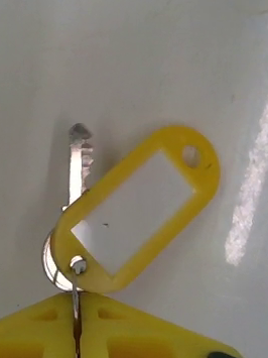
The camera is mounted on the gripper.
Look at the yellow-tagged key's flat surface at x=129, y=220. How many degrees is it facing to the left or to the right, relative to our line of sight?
To the right by 15°.
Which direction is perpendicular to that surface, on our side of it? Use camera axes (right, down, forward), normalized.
[0.27, 0.05, -0.96]
